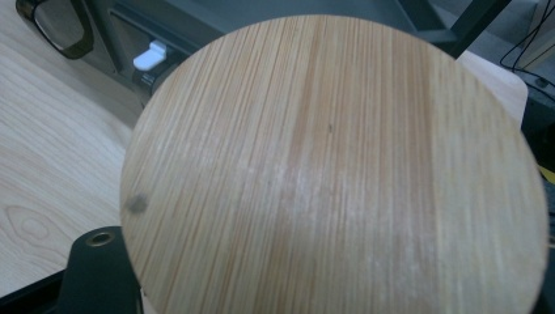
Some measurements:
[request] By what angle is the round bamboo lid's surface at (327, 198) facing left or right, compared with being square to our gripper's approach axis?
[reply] left by 4 deg
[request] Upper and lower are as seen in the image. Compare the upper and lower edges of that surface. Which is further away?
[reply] upper
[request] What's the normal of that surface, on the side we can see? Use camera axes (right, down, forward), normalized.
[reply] (-0.04, -0.34, -0.94)
